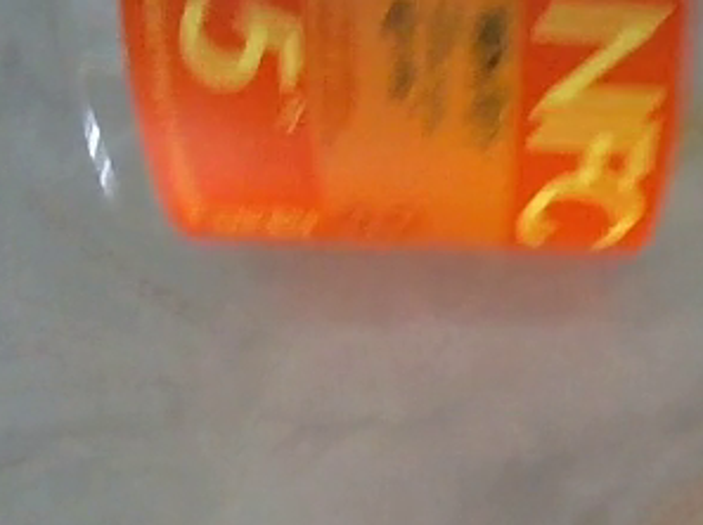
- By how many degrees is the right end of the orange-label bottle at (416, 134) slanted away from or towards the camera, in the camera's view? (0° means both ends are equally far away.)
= towards by 11°
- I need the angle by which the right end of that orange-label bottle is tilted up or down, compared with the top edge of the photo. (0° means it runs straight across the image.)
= 0°
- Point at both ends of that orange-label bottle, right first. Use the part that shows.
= (679, 135) and (138, 134)
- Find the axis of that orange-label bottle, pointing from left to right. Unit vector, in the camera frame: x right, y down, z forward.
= [0.97, -0.02, -0.25]
